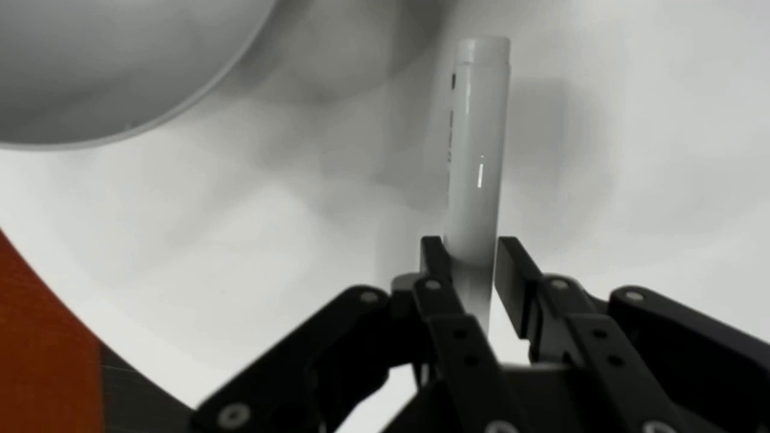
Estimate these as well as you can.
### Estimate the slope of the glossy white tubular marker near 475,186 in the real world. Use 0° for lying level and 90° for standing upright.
14°

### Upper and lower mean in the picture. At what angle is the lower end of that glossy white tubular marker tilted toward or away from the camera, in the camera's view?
away from the camera by 8°

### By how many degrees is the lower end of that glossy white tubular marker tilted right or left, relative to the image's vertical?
left by 4°

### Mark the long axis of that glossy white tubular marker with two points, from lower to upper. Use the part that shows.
466,328 and 484,37

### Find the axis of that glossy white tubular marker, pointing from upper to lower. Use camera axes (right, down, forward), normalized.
[-0.02, 0.98, 0.21]

